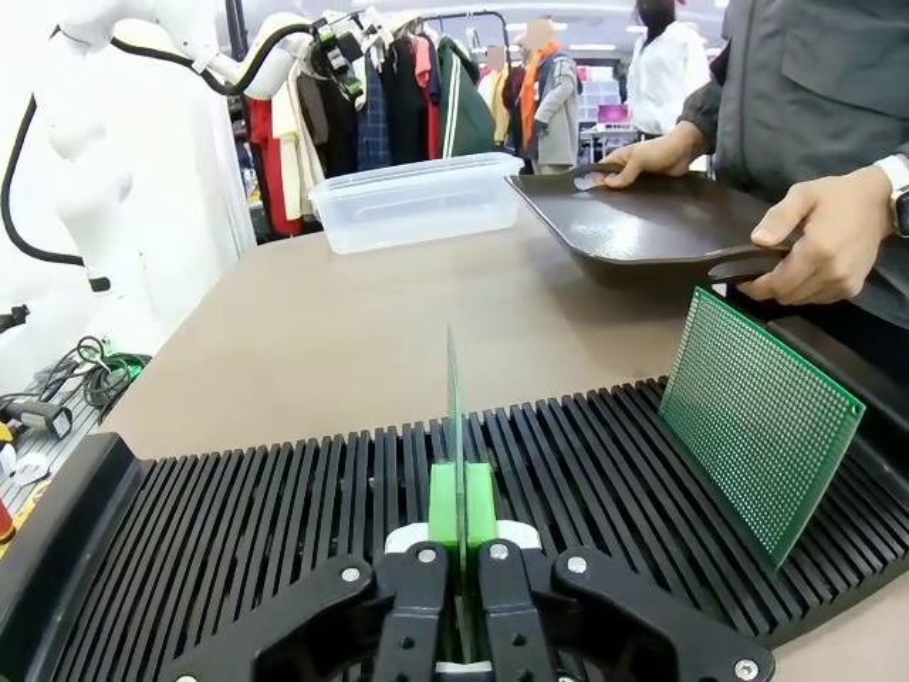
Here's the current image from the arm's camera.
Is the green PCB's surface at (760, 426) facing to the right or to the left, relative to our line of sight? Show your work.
Normal (right, down, forward): [-0.99, -0.06, -0.15]
Result: to the left
